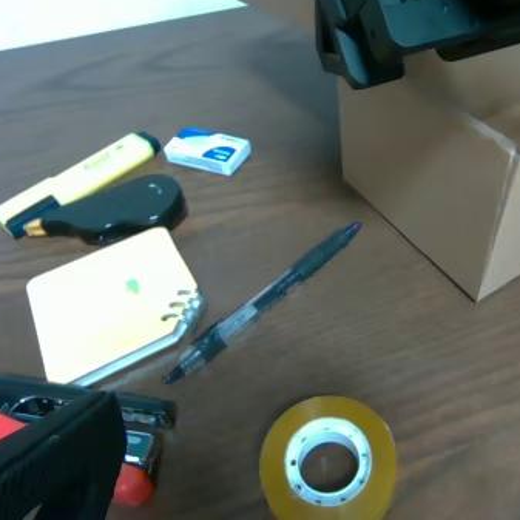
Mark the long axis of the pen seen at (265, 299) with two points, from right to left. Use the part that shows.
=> (360, 224) and (163, 380)
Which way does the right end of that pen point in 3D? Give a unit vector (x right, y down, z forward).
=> (0.74, -0.55, 0.39)
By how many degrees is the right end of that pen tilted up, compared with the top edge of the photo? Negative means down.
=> 38
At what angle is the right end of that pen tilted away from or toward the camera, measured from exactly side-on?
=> Away by 22 degrees.
